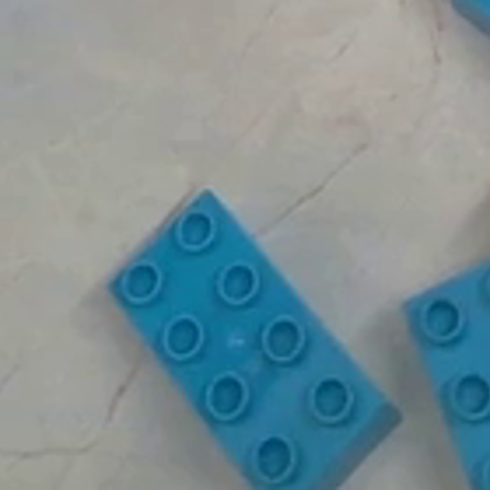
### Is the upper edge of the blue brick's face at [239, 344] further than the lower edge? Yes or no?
Yes.

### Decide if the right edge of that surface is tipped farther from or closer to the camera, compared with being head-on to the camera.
Closer to the camera.

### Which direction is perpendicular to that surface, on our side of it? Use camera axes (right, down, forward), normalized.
[-0.27, -0.23, -0.94]

